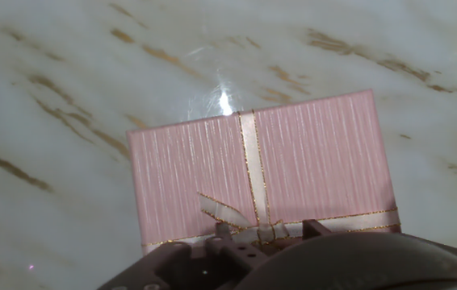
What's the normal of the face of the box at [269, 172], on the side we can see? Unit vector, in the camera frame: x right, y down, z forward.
x=0.05, y=-0.08, z=-1.00
